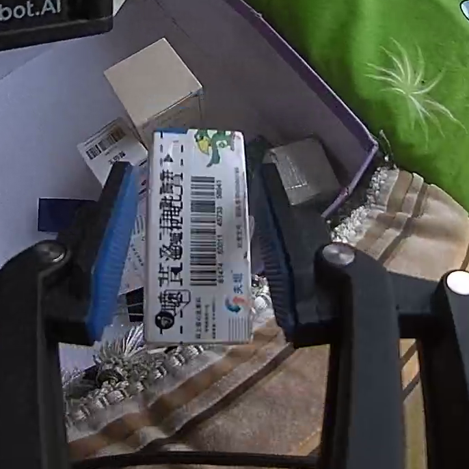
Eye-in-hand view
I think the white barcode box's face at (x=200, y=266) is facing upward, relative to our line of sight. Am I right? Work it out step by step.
Normal (right, down, forward): (0.13, -0.24, -0.96)
Result: Yes.
